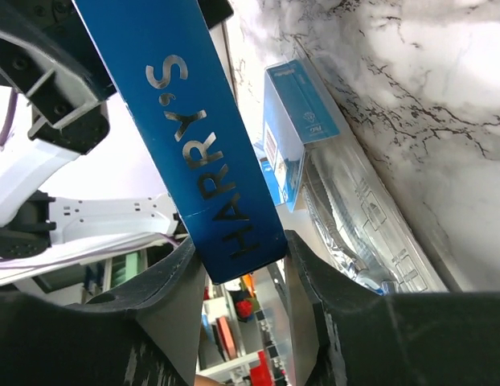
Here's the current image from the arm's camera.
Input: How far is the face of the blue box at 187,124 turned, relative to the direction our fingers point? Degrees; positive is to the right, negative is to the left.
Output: 14
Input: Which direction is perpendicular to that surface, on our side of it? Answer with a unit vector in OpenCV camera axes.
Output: [0.17, 0.23, -0.96]
